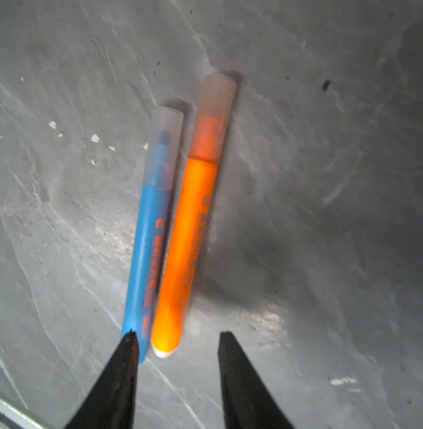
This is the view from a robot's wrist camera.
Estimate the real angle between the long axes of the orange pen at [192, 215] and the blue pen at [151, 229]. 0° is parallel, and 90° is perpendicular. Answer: 3°
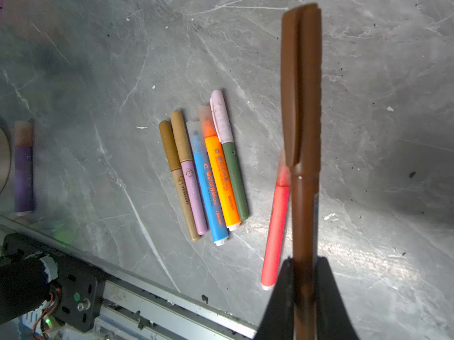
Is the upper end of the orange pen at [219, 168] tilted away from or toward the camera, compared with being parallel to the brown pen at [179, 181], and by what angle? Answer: 1° away
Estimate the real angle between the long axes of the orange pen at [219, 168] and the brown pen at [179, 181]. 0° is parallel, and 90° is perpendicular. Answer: 1°
